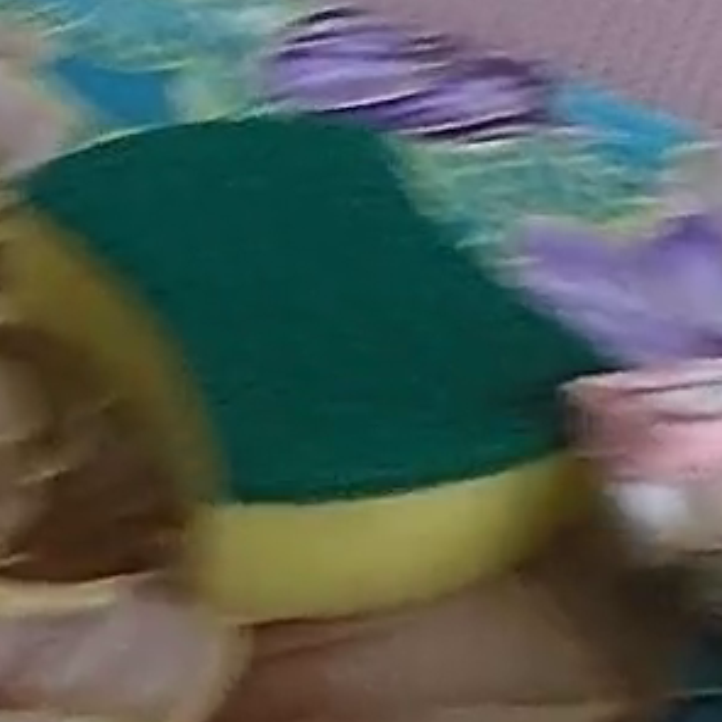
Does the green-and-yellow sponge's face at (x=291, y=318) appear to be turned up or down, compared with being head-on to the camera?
up

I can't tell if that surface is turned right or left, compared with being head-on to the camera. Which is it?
right

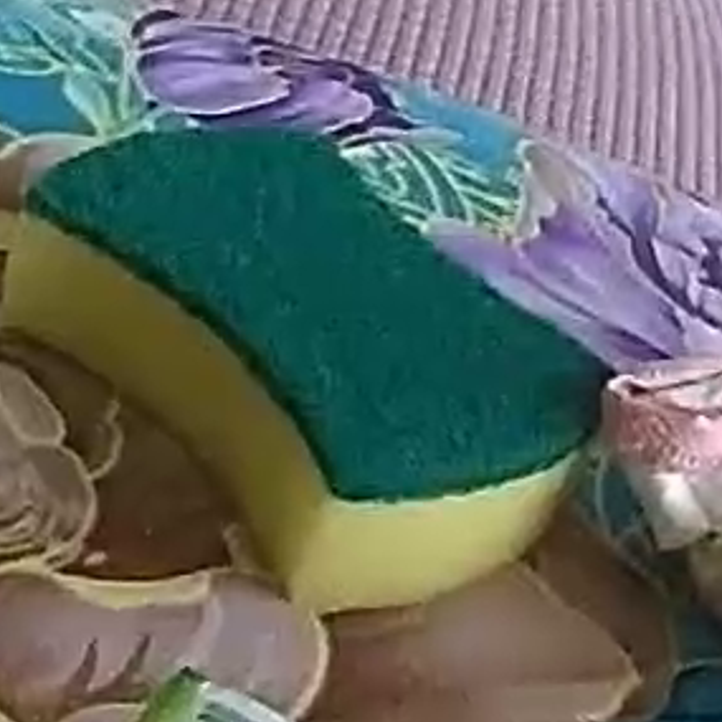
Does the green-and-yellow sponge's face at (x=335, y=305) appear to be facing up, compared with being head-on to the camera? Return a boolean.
true

